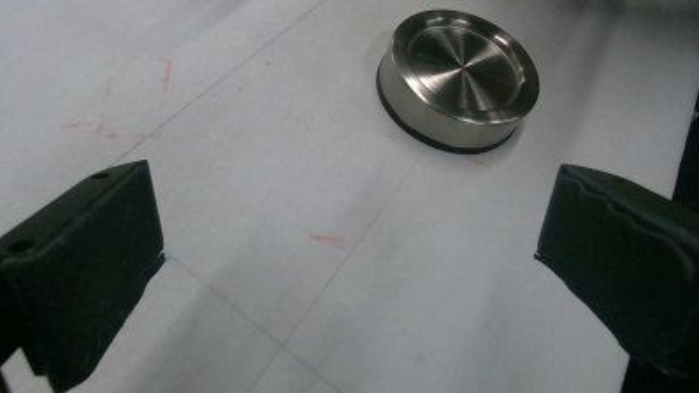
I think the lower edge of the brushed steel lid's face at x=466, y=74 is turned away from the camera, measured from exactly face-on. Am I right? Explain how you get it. Normal (right, down, forward): (0.20, -0.45, -0.87)
Result: No.
